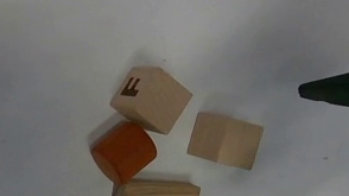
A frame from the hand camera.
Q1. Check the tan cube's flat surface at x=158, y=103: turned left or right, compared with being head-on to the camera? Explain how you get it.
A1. Normal (right, down, forward): (0.58, 0.09, -0.81)
Result: Right.

